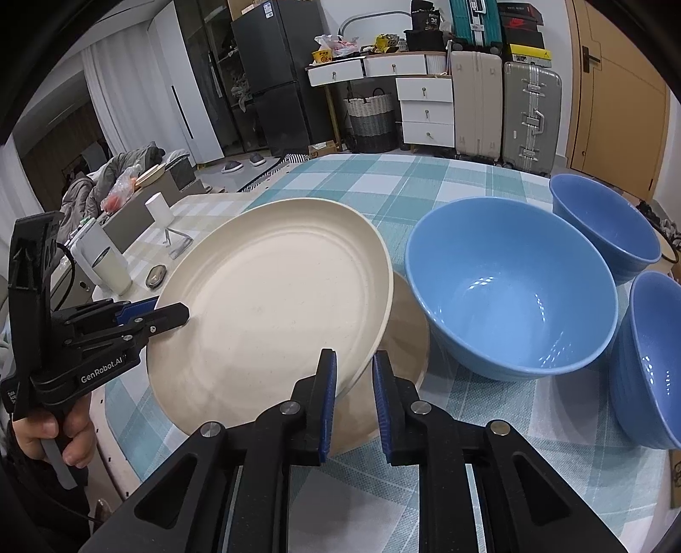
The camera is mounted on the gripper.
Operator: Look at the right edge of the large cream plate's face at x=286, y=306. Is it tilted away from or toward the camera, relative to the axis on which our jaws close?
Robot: Toward the camera
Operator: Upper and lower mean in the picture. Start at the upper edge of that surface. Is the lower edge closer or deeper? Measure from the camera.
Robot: Closer
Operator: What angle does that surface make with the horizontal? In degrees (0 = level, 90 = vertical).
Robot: 14°
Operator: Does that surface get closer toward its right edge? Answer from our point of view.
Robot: Yes
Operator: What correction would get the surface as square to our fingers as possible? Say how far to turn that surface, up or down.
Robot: Turn it 40° down
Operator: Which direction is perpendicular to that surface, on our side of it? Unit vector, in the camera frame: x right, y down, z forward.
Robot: x=-0.22, y=-0.47, z=-0.86
